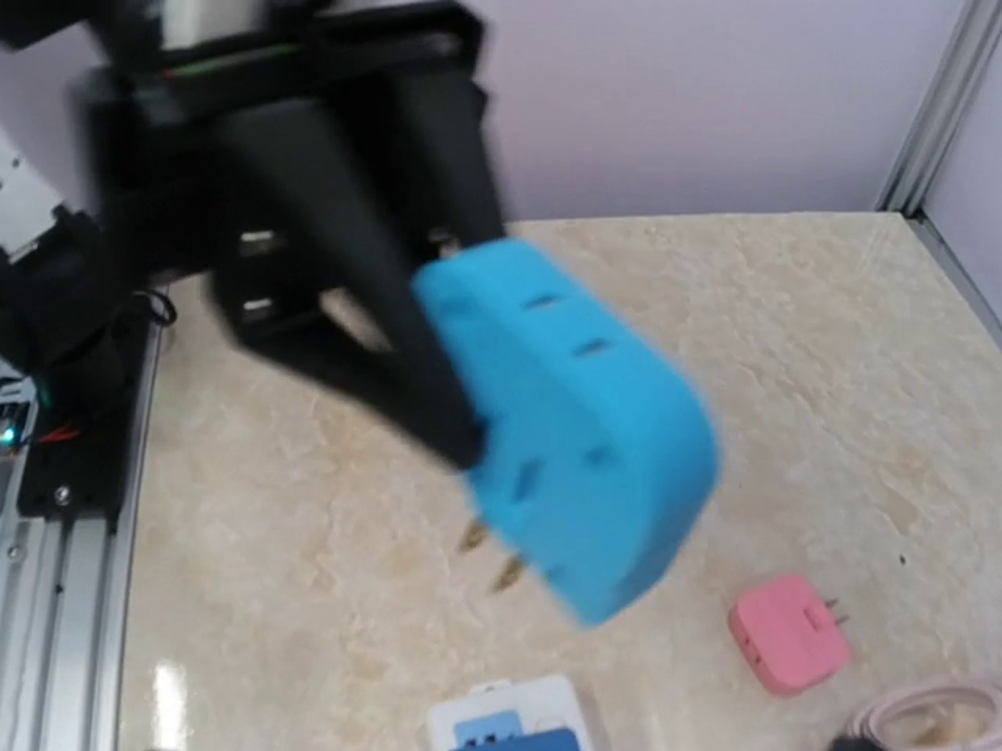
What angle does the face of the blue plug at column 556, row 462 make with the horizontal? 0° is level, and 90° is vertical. 84 degrees.
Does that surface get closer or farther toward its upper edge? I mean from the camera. Closer.
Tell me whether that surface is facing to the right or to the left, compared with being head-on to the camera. Left.
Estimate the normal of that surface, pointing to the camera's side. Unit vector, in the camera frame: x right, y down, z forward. [-0.78, 0.35, -0.52]
